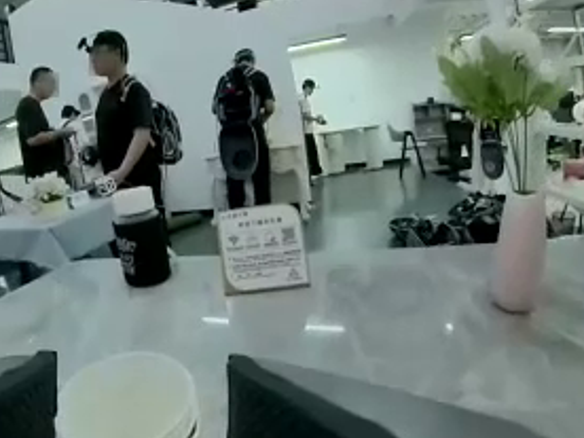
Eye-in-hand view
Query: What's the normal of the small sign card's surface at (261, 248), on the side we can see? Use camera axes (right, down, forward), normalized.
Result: [0.18, -0.10, -0.98]
